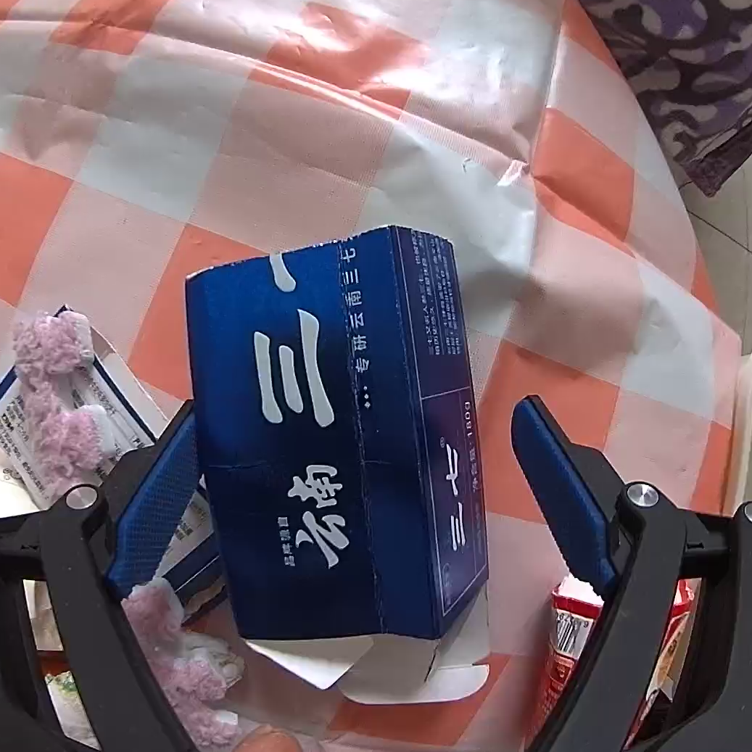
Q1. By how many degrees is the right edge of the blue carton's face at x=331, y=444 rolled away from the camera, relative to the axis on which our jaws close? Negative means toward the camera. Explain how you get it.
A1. Normal (right, down, forward): (-0.18, 0.02, -0.98)
Line between the fingertips: (1.00, 0.00, 0.04)
Result: -13

